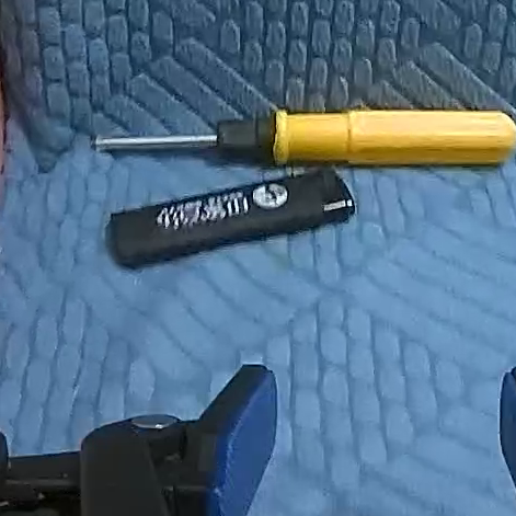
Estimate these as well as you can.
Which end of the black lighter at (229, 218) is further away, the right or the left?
Right.
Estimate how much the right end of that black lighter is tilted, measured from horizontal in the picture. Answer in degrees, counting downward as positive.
-12
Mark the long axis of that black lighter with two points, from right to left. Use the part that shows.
(353, 191) and (106, 245)
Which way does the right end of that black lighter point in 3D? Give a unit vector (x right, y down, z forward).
(0.95, -0.22, 0.21)
